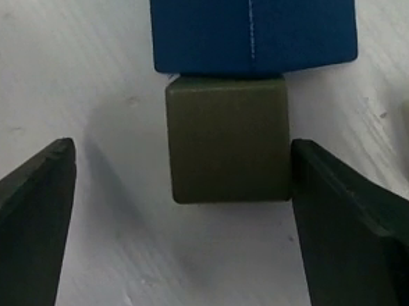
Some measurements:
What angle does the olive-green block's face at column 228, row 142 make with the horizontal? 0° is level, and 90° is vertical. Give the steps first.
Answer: Normal (right, down, forward): [-0.11, 0.22, -0.97]
Up: [-0.10, 0.22, -0.97]
Result: 1°
